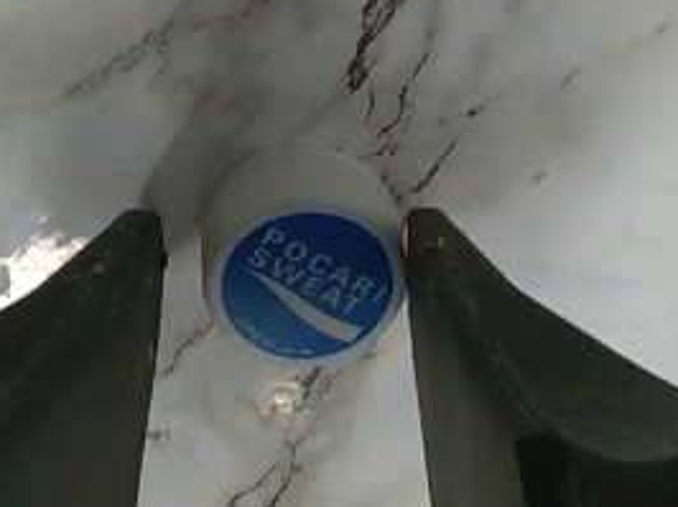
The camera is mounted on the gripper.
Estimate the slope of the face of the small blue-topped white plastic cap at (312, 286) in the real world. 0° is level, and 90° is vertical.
7°
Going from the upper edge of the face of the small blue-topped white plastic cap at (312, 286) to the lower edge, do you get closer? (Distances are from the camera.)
No
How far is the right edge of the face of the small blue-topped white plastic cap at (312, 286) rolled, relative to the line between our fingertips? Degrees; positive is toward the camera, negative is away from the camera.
-4
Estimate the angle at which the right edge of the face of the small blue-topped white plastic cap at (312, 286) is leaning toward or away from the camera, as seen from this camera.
4° away from the camera
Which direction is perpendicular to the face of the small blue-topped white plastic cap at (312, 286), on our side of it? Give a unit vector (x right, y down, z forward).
[0.08, 0.42, -0.90]
